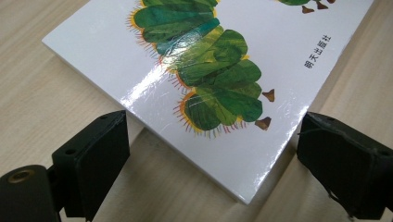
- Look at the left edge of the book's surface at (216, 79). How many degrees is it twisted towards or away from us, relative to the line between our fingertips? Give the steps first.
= Normal (right, down, forward): x=0.01, y=-0.30, z=-0.95
Line between the fingertips: x=1.00, y=0.00, z=0.00
Result: towards by 1°
